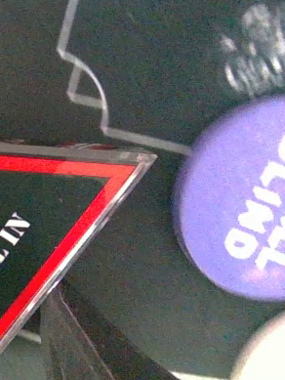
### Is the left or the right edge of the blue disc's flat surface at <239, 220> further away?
Right

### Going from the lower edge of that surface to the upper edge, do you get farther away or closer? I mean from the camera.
Closer

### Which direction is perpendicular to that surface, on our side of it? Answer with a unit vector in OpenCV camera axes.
x=0.36, y=0.28, z=-0.89

